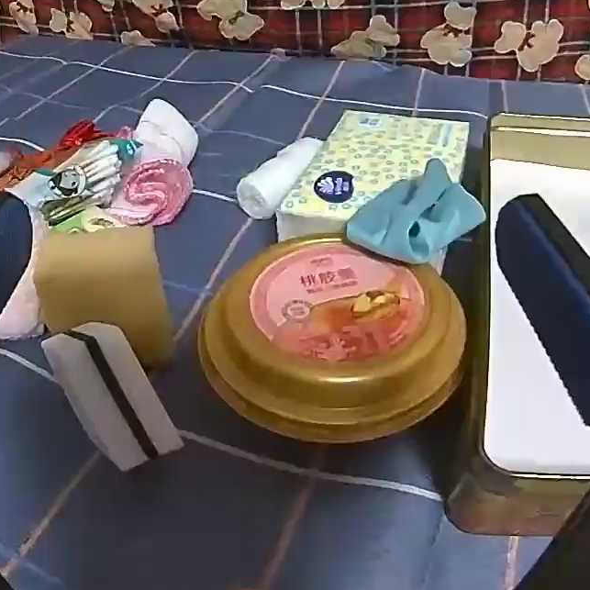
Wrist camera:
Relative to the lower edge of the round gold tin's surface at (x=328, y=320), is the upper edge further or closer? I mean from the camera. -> Further.
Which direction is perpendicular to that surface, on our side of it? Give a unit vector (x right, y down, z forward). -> (-0.01, -0.72, -0.69)
